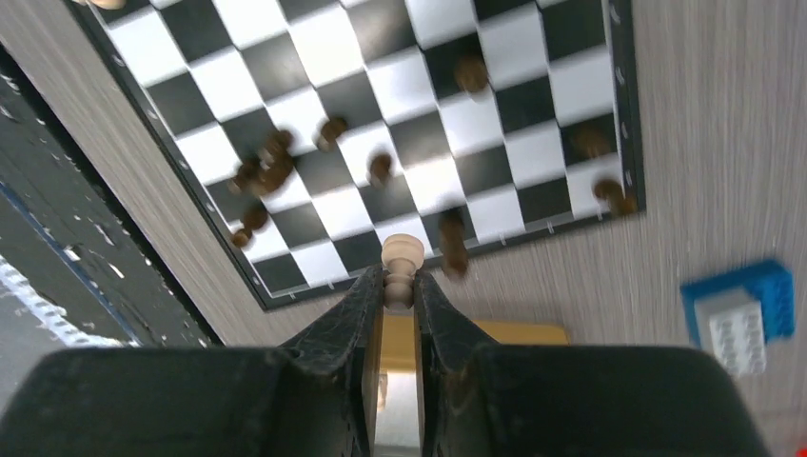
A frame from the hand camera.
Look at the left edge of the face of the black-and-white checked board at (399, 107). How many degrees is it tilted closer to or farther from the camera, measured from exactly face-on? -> farther by 3°
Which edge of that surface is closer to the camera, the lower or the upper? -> upper
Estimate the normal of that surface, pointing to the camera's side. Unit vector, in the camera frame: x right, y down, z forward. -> x=-0.04, y=0.49, z=-0.87
